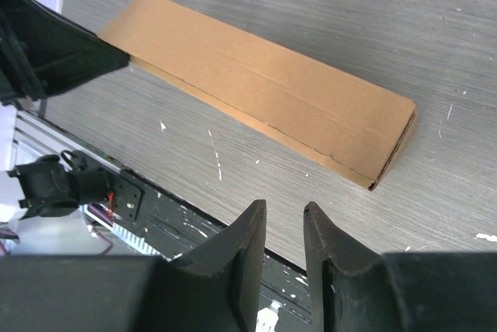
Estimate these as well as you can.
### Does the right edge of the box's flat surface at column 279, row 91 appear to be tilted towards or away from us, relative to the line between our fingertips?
Towards

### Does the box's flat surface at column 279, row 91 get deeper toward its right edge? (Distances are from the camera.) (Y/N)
N

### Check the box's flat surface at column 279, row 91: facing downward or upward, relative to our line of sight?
Up

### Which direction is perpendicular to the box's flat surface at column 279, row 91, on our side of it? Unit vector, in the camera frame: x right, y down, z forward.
(-0.35, -0.23, -0.91)

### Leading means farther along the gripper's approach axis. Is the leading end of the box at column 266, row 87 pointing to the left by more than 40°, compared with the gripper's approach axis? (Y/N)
Y

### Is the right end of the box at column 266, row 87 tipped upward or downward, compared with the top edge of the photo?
Down

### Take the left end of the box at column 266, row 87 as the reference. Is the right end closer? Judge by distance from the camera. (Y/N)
Y

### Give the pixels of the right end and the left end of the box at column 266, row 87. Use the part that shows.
column 401, row 152 and column 106, row 11

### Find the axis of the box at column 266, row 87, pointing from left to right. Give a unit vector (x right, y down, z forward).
(0.78, 0.47, -0.42)

